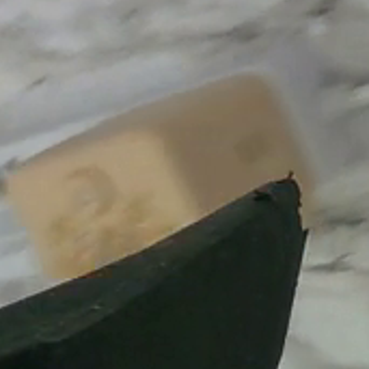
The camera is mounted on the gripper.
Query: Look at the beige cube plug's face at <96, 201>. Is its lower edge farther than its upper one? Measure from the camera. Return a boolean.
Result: True
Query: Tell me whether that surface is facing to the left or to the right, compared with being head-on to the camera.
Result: To the left
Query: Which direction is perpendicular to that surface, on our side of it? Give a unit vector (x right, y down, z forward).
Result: [-0.52, 0.34, -0.78]
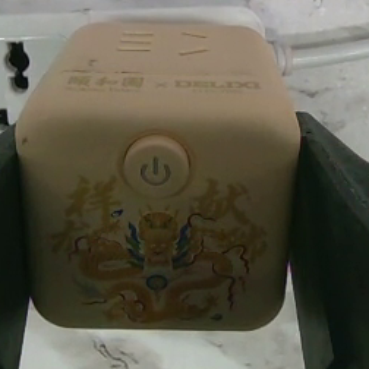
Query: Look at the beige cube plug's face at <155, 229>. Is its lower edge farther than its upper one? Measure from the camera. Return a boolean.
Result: True
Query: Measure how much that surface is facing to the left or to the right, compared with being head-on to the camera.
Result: 3° to the left
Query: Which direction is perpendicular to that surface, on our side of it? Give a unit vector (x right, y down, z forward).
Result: [0.00, 0.45, -0.89]
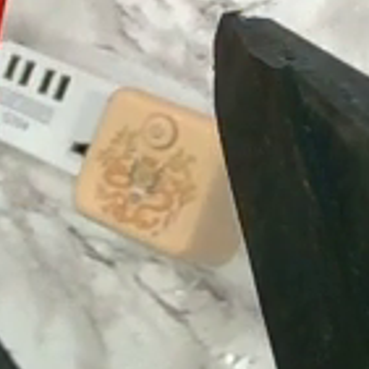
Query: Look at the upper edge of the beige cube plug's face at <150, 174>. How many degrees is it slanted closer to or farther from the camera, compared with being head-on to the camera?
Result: 7° farther from the camera
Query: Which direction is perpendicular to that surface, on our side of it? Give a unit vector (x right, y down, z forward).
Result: [-0.33, -0.11, -0.94]
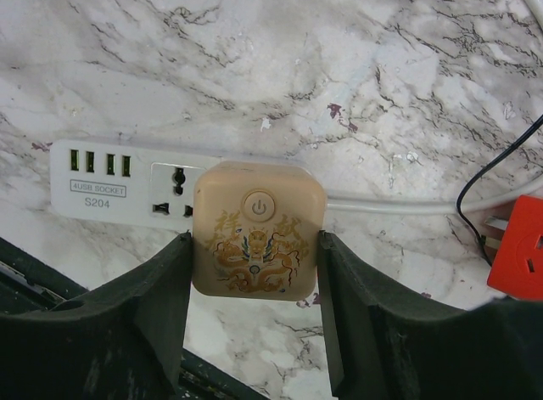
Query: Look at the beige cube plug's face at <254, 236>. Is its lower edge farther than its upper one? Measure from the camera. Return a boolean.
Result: True
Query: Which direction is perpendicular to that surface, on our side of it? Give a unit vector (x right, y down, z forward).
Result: [0.03, 0.14, -0.99]
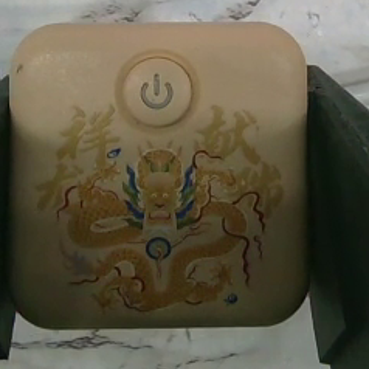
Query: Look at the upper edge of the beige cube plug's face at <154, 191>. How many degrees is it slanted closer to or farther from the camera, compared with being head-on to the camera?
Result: 12° closer to the camera
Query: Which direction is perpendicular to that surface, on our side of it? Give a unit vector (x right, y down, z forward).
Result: [0.03, 0.20, -0.98]
